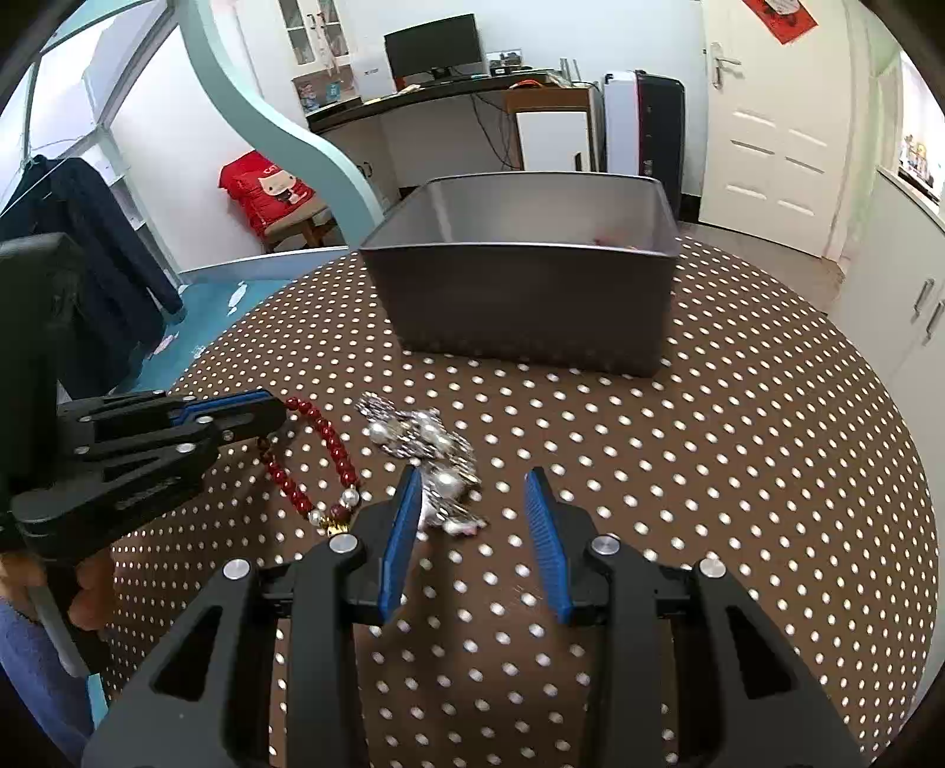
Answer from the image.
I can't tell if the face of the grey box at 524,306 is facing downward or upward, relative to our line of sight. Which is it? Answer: down
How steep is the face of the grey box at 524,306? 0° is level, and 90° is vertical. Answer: 90 degrees
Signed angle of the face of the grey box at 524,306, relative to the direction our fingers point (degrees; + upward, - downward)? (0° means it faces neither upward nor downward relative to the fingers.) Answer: -40
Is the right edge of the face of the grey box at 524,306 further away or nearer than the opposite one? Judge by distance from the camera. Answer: nearer
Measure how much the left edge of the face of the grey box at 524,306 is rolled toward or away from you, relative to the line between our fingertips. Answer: away by 17 degrees
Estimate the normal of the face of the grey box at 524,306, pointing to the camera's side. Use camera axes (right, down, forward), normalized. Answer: [-0.30, 0.77, -0.56]
